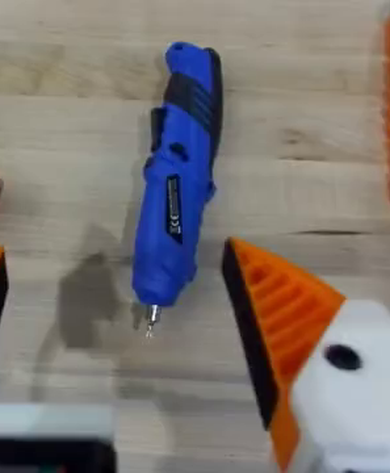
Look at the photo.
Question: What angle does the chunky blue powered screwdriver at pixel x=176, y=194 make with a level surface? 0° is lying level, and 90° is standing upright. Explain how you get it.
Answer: Ends: upper x=206, y=45; lower x=147, y=335
Axis, lower to upper (right, down, forward): (0.18, -0.97, 0.16)
Up: (0.15, -0.09, -0.98)
Result: 3 deg.

